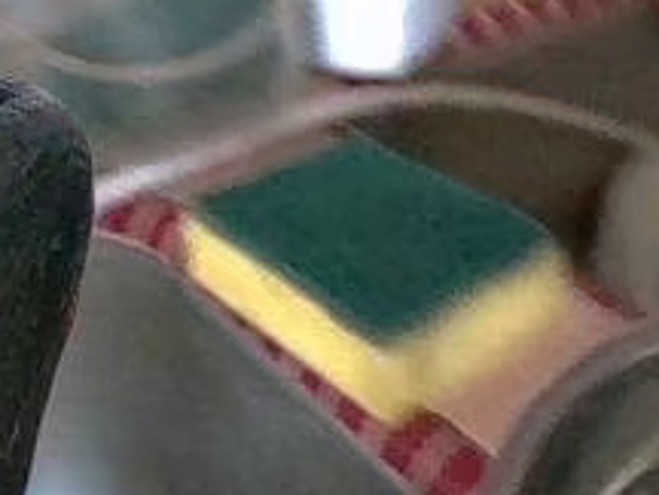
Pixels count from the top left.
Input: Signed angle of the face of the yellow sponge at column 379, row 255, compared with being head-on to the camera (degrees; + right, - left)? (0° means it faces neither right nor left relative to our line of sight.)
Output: -3
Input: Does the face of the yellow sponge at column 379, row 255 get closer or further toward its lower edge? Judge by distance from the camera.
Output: closer
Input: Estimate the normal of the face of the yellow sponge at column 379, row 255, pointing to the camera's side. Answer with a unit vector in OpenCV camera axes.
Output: [-0.05, -0.80, -0.59]
